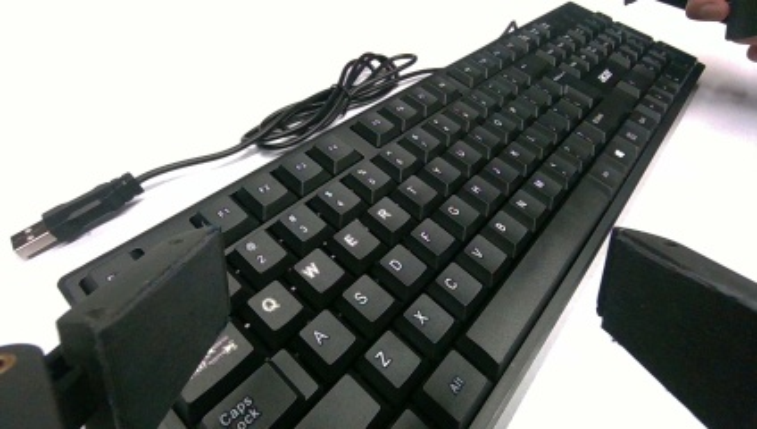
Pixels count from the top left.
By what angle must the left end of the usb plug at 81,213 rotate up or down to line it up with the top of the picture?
Turn it up by 30°
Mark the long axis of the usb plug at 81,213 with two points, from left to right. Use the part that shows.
15,251 and 137,181
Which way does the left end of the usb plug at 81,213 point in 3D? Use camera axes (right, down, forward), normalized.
(-0.66, 0.59, -0.46)
